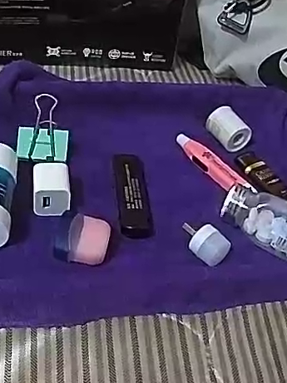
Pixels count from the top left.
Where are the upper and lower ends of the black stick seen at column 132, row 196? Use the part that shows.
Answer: column 125, row 154 and column 139, row 239
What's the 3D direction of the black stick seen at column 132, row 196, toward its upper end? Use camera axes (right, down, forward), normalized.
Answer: [-0.14, -0.74, 0.66]
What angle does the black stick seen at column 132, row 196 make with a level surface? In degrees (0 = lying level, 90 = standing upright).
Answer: 2 degrees.
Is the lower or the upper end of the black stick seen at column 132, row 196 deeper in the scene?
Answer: Upper.
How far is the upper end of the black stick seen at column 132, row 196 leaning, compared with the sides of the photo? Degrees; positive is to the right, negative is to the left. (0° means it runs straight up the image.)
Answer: -9
